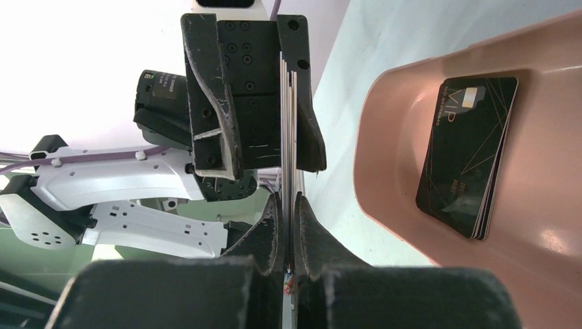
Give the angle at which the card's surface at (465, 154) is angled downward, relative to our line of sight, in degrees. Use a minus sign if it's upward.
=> -7
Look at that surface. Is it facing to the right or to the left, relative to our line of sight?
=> Left
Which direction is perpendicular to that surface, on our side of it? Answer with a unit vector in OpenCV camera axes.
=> x=-0.98, y=-0.07, z=-0.20
